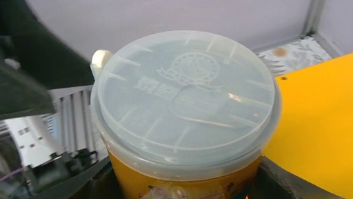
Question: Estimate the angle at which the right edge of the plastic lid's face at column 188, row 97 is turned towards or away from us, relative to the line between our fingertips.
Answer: 2 deg away

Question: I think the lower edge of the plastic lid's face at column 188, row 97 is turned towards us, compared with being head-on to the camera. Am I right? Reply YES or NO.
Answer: YES

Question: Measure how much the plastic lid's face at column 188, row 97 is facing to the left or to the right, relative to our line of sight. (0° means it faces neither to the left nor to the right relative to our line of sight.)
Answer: 3 deg right

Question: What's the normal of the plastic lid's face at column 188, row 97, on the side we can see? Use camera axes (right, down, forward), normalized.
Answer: (0.00, -0.66, -0.75)

